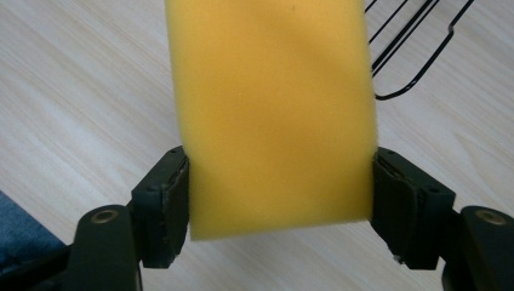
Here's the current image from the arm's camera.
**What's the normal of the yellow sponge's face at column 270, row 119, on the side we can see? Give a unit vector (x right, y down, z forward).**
[0.02, 0.02, -1.00]

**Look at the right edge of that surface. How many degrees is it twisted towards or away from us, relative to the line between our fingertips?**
Away from us by 1 degree

